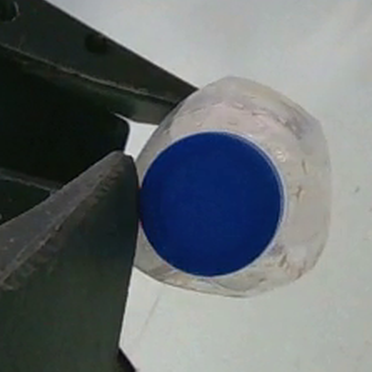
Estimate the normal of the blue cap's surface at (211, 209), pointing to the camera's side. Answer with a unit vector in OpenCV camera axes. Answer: x=-0.28, y=-0.02, z=-0.96
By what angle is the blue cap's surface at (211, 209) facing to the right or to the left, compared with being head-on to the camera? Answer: 14 degrees left
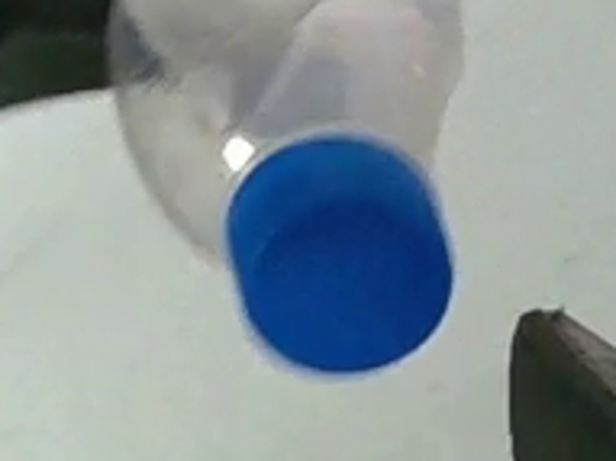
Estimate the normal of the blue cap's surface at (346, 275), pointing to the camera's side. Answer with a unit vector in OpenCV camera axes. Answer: x=0.07, y=0.31, z=-0.95
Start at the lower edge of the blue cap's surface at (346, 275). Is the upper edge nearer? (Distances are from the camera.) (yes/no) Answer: yes
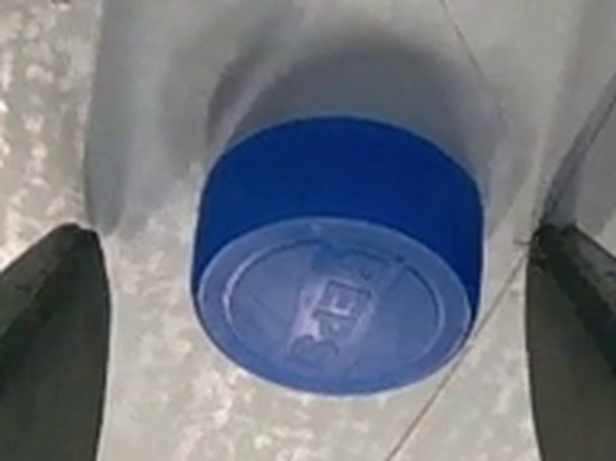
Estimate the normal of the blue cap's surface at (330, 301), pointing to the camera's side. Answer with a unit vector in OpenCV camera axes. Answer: x=-0.07, y=0.70, z=-0.71
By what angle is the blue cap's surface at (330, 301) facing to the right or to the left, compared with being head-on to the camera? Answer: 5 degrees left
